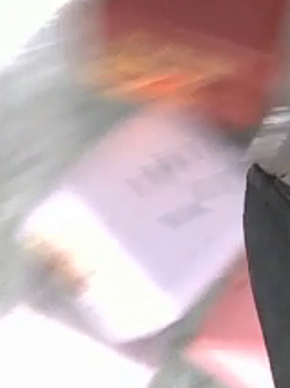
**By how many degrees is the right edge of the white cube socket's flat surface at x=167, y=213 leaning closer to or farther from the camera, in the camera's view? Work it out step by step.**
Normal (right, down, forward): [0.22, -0.13, -0.97]
Result: 15° farther from the camera.

